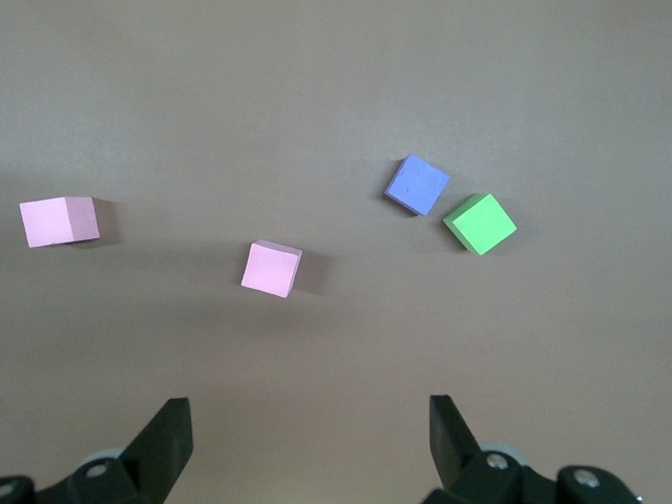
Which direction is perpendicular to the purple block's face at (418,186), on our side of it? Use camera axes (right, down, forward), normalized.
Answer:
[-0.07, 0.14, -0.99]
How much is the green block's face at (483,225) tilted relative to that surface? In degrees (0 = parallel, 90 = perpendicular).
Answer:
1°
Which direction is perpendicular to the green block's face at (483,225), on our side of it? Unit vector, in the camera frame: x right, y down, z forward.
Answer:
[-0.07, 0.13, -0.99]
